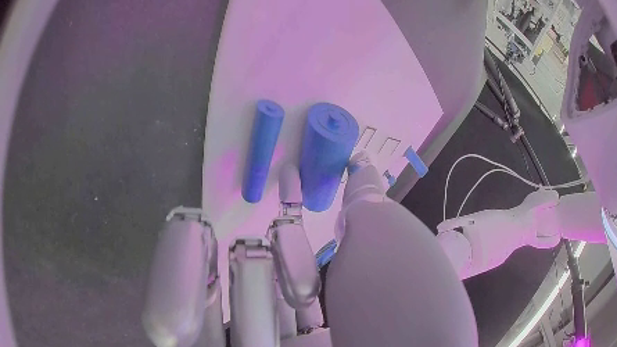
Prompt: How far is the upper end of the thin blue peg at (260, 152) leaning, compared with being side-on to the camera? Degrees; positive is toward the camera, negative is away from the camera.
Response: 36

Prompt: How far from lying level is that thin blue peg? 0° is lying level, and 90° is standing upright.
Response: 1 degree.

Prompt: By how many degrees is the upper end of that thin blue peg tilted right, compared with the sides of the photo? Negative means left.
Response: 13

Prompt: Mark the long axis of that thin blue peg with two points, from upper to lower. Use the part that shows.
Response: (273, 101) and (250, 202)

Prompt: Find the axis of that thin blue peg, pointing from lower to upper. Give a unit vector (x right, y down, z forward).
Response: [0.38, -0.74, -0.56]

